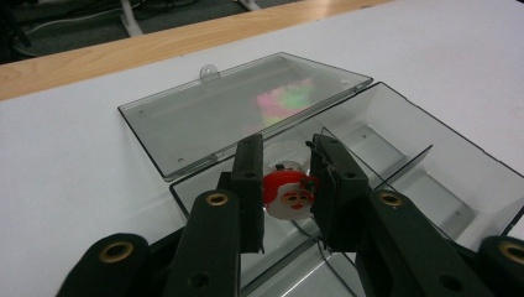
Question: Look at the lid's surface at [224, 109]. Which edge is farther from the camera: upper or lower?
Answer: Upper

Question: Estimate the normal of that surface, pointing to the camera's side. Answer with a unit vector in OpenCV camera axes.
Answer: x=0.08, y=-0.65, z=-0.76

